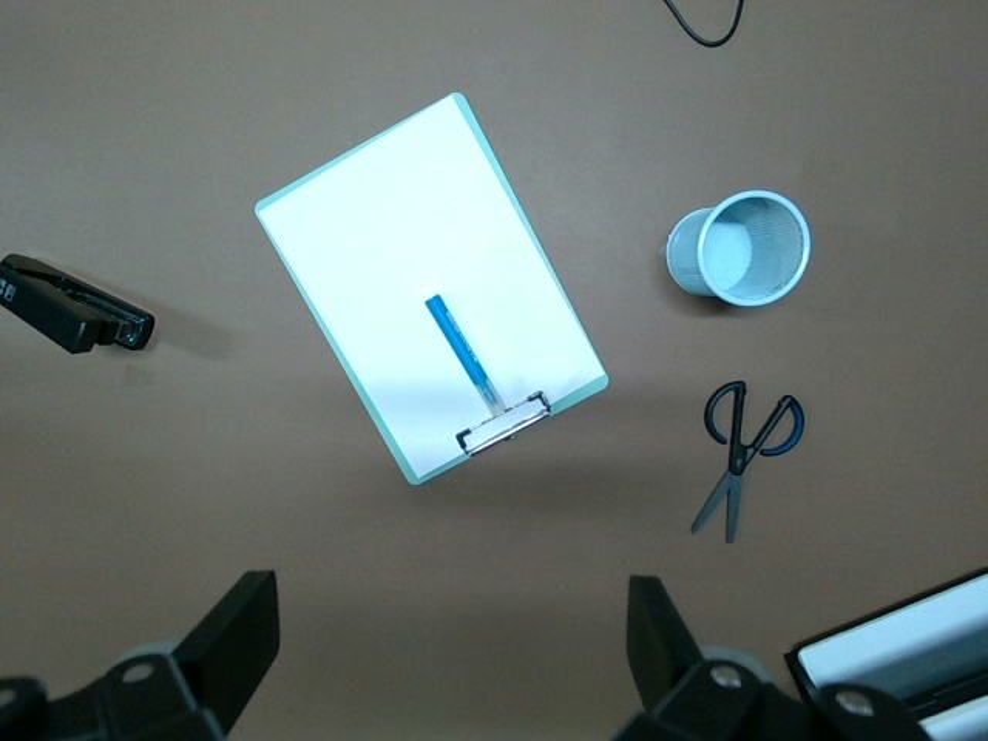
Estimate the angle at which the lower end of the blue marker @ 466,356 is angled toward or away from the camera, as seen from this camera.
Away by 7°.
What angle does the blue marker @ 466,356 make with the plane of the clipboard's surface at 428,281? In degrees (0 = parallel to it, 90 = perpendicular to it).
4°.
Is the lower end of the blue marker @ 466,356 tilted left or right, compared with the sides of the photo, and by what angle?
Right by 31°.
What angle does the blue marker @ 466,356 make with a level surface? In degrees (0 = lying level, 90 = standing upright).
4°.
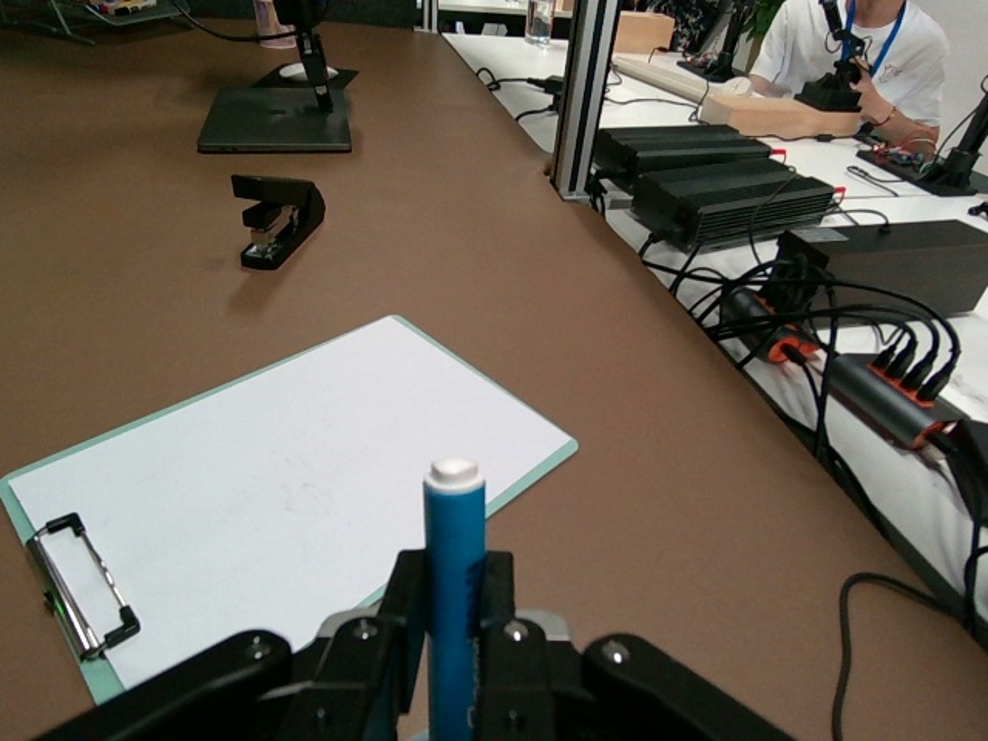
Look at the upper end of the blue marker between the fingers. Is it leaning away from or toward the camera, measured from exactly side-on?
Toward.
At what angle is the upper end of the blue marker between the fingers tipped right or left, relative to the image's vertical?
Right by 2°.
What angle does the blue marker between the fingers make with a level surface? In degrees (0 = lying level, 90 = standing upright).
60°.
